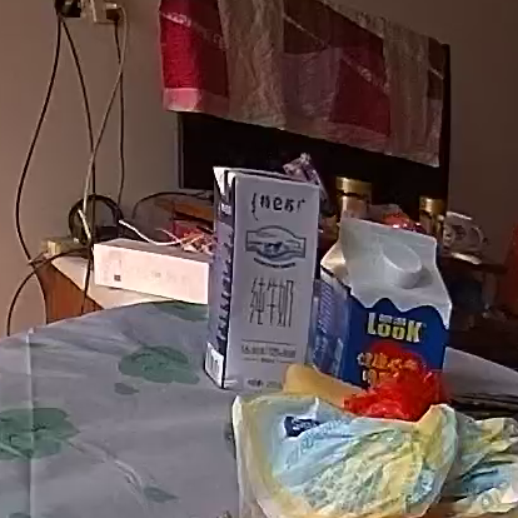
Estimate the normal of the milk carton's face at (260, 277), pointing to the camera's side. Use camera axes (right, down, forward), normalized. (0.35, 0.20, -0.92)
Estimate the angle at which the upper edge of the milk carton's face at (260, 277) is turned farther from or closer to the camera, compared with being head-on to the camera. Closer by 14 degrees
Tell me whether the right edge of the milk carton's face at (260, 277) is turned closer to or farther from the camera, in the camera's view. Farther
